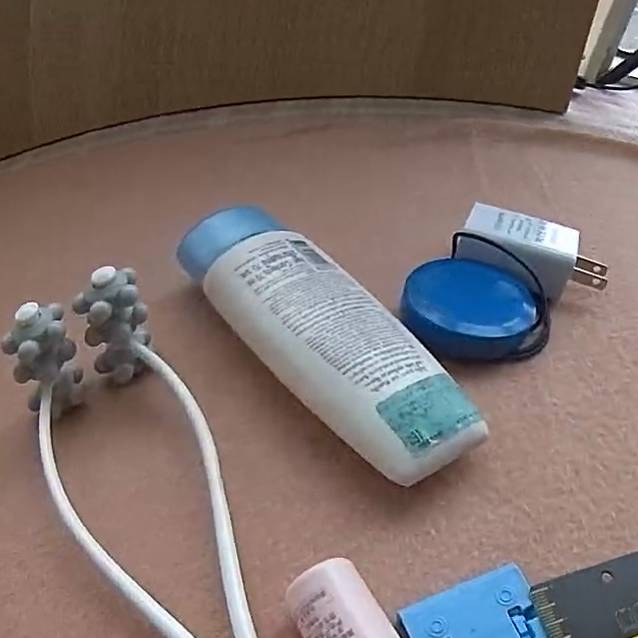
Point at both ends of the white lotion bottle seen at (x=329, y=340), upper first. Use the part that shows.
(x=204, y=216) and (x=453, y=469)
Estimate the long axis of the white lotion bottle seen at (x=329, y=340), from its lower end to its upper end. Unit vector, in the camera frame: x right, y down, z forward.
x=-0.57, y=-0.59, z=0.58
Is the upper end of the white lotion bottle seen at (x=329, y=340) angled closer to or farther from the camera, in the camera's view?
Farther
